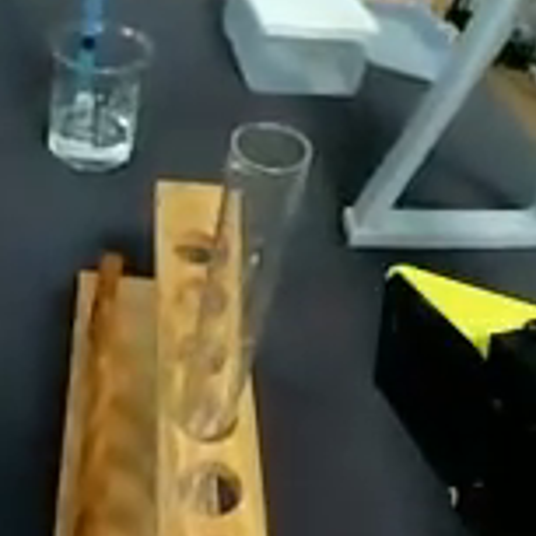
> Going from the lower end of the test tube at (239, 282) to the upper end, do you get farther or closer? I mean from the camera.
Closer.
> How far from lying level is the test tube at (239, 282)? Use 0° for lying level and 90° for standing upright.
88 degrees.
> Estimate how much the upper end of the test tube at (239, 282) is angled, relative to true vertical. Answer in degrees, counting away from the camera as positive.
0
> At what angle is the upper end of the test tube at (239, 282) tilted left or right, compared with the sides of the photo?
13 degrees right.
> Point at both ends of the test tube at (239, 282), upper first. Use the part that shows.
(274, 123) and (198, 439)
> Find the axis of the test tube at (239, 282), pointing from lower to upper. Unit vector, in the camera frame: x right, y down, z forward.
x=0.18, y=-0.71, z=-0.68
